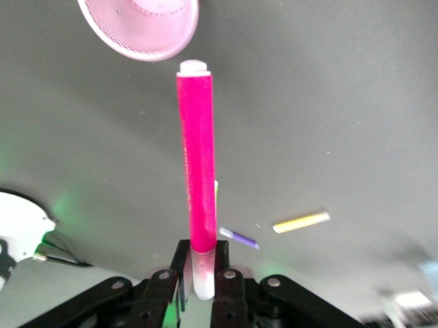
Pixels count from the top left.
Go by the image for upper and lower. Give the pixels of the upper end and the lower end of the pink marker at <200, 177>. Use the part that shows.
<195, 60> and <206, 299>
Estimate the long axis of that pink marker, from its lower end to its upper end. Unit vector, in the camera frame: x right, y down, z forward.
x=-0.01, y=-0.91, z=-0.42
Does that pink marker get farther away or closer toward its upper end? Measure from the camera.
Closer.
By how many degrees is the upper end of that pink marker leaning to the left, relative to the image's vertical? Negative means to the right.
3
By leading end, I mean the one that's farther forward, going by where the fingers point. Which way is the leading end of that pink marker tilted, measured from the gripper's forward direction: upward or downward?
Downward.
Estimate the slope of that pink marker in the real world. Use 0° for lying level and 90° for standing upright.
23°.
